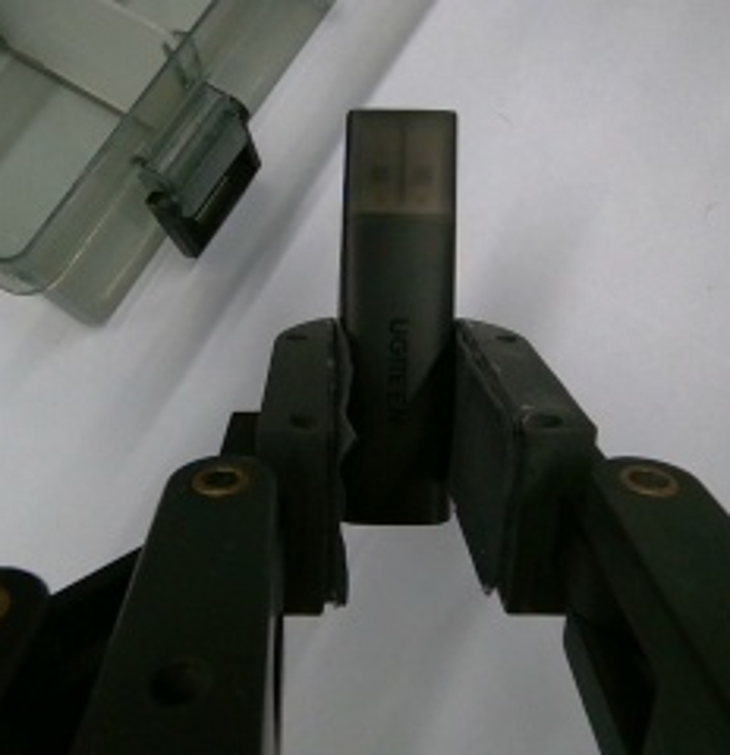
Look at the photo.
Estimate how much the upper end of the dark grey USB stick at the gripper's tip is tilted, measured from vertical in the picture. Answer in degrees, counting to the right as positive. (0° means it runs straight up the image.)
0
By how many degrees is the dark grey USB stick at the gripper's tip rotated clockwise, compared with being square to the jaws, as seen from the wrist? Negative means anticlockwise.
-1
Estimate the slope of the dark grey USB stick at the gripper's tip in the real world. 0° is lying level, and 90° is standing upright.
17 deg.
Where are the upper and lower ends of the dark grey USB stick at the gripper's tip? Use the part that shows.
(398, 111) and (399, 524)
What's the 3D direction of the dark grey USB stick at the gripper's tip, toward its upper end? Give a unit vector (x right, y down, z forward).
x=-0.01, y=-1.00, z=-0.09
